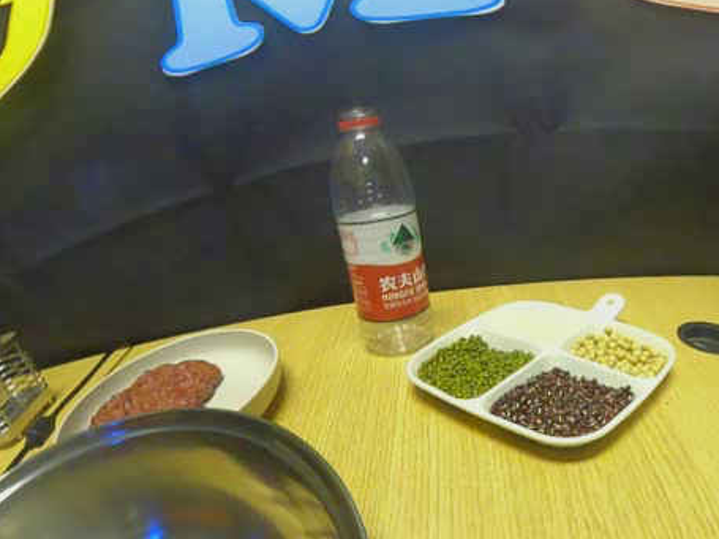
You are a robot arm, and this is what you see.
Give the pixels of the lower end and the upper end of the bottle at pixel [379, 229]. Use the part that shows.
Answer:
[401, 354] and [356, 107]
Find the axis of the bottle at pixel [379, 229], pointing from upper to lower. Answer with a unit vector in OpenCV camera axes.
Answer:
[0.17, 0.97, 0.14]
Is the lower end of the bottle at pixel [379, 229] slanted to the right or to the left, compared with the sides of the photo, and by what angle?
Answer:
10 deg to the right.
